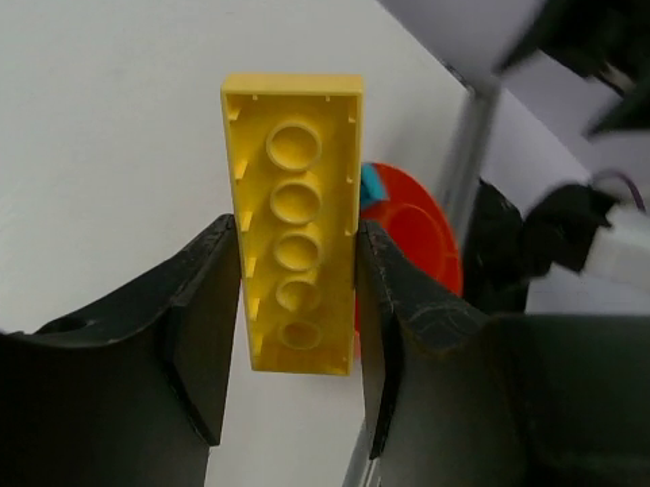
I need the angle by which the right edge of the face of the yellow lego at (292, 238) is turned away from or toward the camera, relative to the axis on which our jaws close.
0 degrees
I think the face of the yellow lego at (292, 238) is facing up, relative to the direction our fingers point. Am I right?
Yep
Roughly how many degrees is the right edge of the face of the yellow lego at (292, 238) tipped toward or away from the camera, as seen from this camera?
3 degrees toward the camera
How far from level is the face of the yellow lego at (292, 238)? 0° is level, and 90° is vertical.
58 degrees
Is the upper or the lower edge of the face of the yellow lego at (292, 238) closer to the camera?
The upper edge
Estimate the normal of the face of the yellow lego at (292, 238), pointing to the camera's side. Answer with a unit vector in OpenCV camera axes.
[0.00, 0.55, -0.84]
